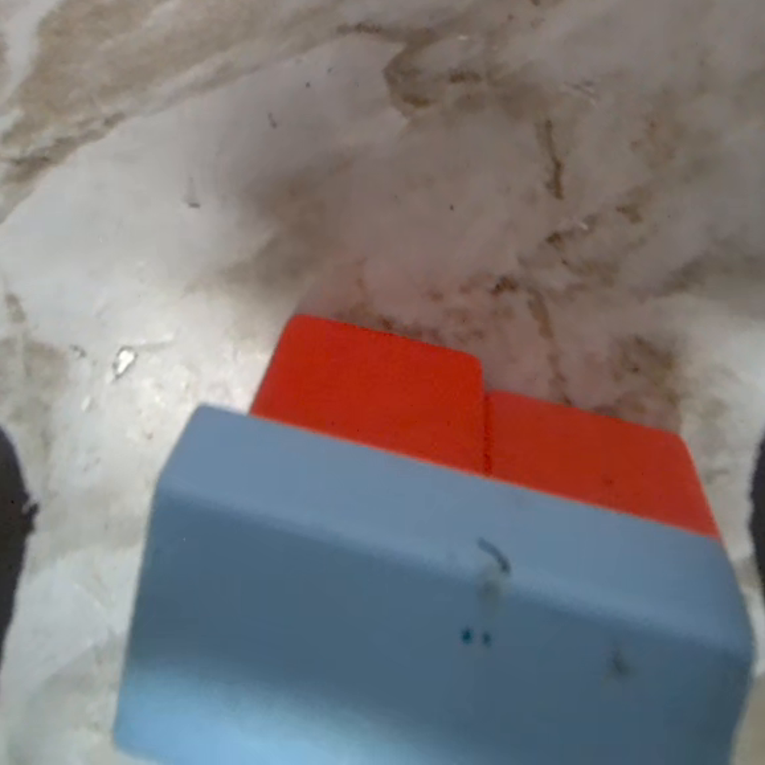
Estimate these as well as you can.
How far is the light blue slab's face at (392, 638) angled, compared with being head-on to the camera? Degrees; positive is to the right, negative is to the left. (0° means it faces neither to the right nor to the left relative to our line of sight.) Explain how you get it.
Normal (right, down, forward): x=-0.11, y=0.45, z=-0.89
Result: -7
